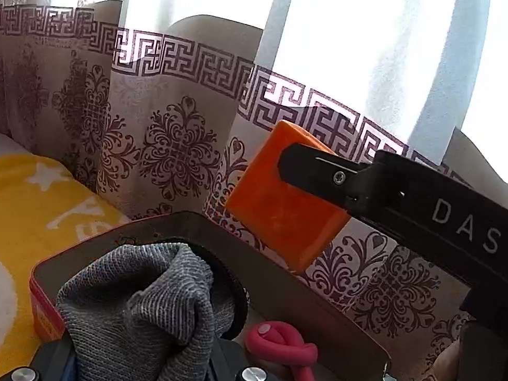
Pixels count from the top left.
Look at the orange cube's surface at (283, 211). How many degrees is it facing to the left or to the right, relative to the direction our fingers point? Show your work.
Normal (right, down, forward): (-0.33, 0.13, -0.94)
Fingers: (-0.35, -0.14, 0.93)
Result: to the left by 40°
